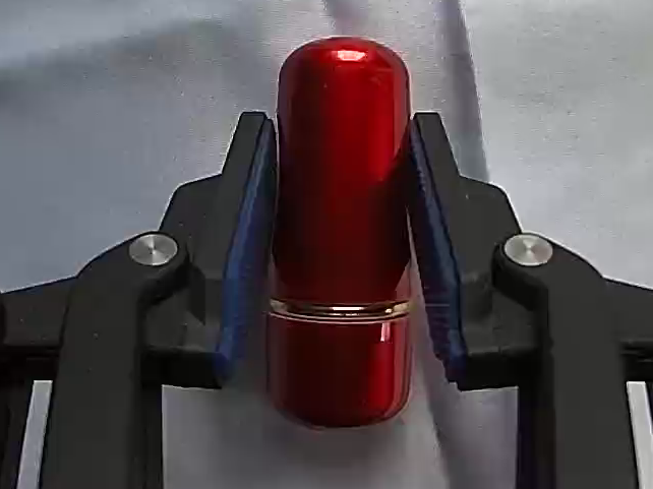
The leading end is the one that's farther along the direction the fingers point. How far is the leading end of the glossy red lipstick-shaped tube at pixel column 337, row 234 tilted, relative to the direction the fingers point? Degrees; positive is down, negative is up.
-57
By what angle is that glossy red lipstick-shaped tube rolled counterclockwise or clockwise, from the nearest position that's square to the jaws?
0 degrees
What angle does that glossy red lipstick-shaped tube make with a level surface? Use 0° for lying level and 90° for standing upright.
1 degree
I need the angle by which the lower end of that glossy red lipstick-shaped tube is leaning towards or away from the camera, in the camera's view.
away from the camera by 7 degrees
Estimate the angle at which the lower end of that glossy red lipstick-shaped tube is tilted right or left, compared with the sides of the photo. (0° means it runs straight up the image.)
0 degrees
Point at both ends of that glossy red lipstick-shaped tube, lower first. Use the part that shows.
column 338, row 428 and column 336, row 37
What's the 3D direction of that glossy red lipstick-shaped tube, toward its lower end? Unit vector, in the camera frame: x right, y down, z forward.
(0.00, 0.99, 0.13)
